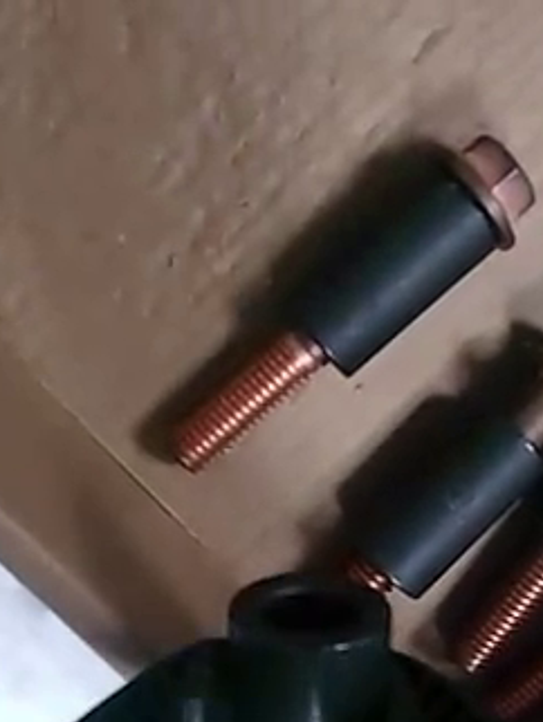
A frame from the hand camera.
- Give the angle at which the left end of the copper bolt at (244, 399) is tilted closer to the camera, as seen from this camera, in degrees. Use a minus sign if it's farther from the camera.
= -9
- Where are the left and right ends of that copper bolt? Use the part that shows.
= (177, 460) and (311, 339)
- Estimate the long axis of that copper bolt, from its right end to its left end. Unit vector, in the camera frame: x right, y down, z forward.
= x=-0.74, y=0.66, z=0.12
